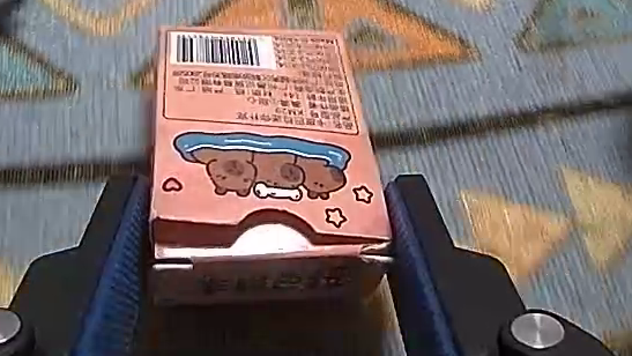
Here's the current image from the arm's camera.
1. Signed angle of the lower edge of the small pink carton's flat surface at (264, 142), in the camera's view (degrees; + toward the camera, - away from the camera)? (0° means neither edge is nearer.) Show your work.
Normal (right, down, forward): x=0.20, y=-0.51, z=-0.84
Result: 34
